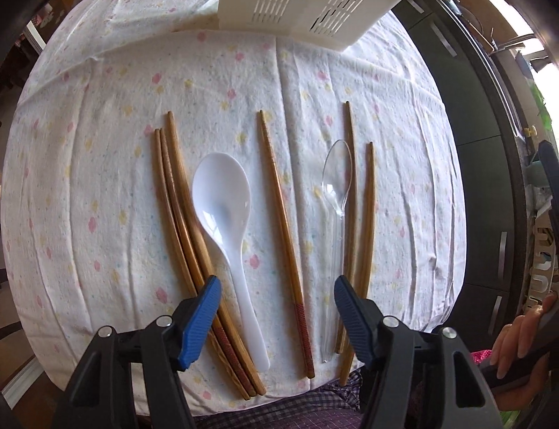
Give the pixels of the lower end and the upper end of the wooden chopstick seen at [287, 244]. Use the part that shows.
[312, 378] and [261, 110]
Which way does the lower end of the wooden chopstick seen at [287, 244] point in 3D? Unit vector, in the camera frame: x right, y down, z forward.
x=0.19, y=0.98, z=0.00
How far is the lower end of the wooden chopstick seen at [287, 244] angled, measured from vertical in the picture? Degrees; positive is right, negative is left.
11
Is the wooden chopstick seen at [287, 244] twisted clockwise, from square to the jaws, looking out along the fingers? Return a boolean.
false
